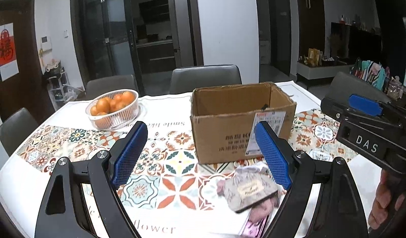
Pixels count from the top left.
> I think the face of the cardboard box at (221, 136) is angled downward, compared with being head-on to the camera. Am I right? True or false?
True
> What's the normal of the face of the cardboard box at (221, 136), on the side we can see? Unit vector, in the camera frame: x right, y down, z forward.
[0.00, 0.57, -0.82]
